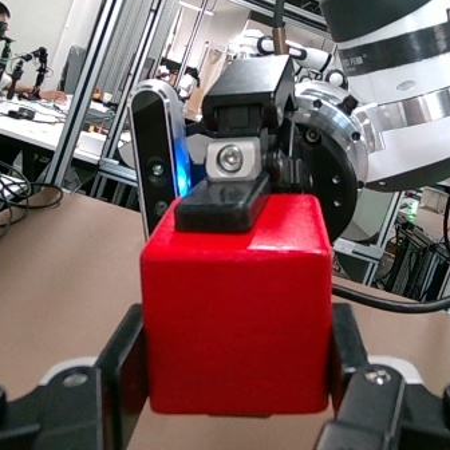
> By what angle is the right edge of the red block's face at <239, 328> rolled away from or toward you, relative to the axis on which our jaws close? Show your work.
Normal (right, down, forward): (-0.09, 0.31, -0.95)
Line between the fingertips: (1.00, -0.01, -0.10)
Result: 0°
